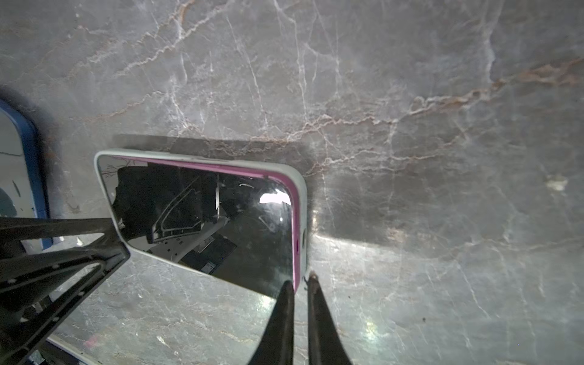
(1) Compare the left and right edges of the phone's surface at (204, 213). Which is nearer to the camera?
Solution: The right edge
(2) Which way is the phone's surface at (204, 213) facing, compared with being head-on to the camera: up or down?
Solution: Down
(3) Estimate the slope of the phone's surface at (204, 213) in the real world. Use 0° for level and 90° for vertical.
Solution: 2 degrees
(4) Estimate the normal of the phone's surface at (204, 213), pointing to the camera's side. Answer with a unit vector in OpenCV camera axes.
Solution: x=-0.36, y=0.36, z=-0.86
